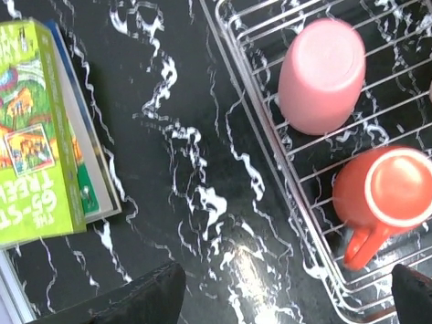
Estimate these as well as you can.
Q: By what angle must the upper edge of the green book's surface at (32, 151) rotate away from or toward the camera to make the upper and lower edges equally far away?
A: turn it toward the camera by 8 deg
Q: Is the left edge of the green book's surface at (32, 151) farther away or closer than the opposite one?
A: farther away
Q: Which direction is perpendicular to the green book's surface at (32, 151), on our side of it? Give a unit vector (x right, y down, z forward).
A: (-0.18, -0.11, -0.98)
